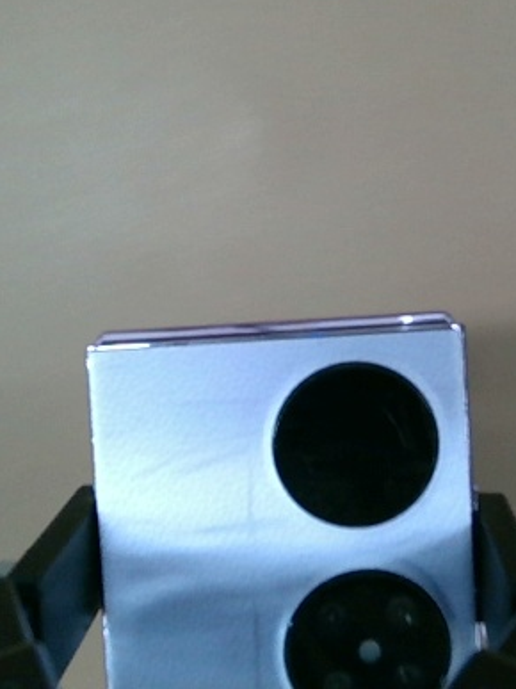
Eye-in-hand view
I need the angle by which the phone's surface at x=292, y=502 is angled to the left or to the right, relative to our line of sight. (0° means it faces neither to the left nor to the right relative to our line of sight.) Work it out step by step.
Normal (right, down, forward): [-0.21, 0.09, -0.97]
Result: left by 9 deg

